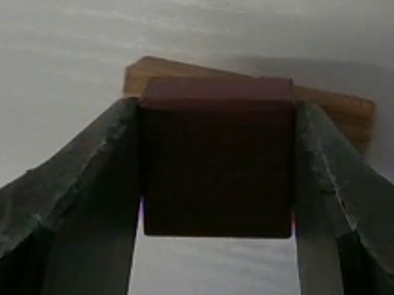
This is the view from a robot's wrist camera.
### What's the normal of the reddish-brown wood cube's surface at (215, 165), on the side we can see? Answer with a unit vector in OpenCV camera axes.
(-0.05, 0.37, -0.93)

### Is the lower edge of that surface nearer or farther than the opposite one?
farther

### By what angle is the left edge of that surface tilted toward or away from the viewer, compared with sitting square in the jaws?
1° toward

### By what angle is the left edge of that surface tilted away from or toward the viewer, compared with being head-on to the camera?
2° away

